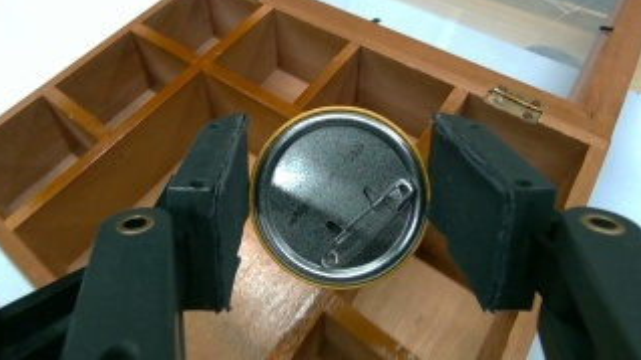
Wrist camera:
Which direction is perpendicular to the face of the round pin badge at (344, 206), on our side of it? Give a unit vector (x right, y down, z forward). (-0.05, -0.08, -1.00)
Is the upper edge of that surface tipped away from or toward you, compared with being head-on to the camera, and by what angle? 1° away
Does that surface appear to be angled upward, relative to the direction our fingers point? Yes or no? Yes
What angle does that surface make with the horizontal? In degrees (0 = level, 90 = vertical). 26°
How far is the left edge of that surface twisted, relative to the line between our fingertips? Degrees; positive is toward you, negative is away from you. -6
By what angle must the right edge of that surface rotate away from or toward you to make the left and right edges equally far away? 0°
